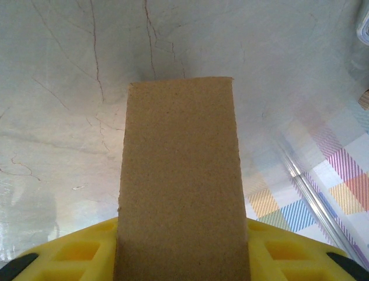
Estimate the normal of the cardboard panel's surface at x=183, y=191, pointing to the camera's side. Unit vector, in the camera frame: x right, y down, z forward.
[-0.02, -0.29, -0.96]
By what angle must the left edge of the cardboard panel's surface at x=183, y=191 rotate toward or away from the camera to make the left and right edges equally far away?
Turn it 2° toward the camera.
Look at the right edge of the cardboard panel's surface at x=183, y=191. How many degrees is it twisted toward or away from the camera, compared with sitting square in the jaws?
3° toward.
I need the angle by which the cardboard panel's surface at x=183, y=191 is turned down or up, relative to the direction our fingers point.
42° up.
